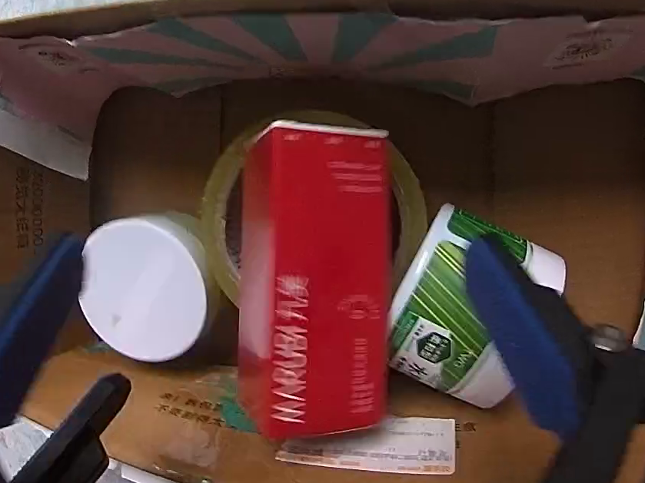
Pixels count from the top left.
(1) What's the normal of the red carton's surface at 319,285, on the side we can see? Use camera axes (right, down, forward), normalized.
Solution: (0.26, -0.05, -0.96)
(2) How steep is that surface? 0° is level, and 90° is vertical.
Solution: 31°
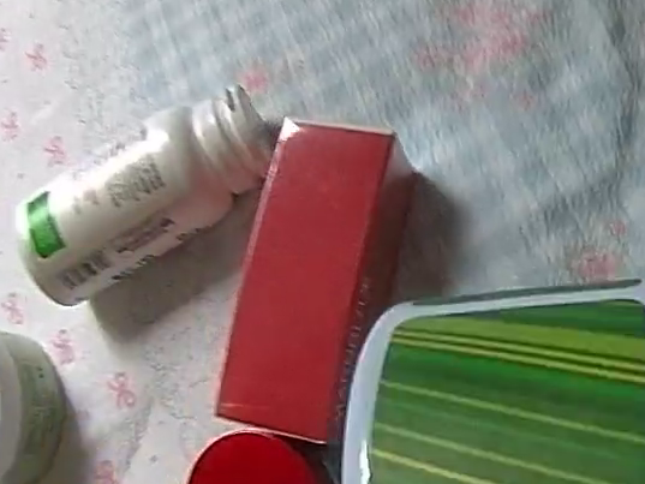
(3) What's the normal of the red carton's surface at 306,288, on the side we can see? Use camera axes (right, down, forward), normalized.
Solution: (-0.30, -0.24, -0.92)
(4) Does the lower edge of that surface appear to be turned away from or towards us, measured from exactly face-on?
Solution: towards
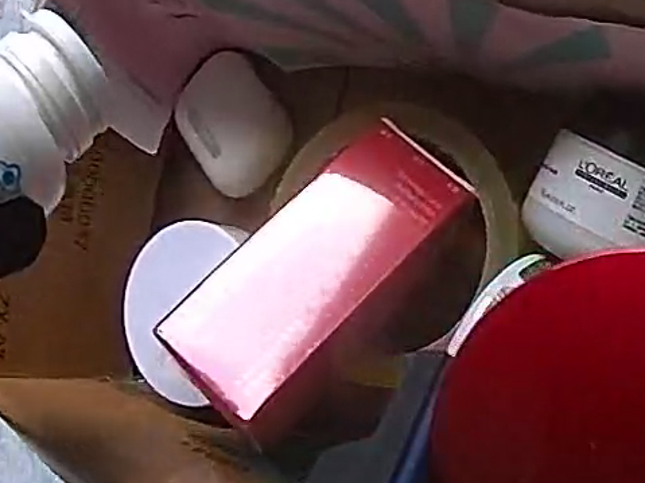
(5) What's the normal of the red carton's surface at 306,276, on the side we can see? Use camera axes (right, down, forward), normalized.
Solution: (-0.04, -0.43, -0.90)
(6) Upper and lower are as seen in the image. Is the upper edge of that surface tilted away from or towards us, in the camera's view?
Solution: away
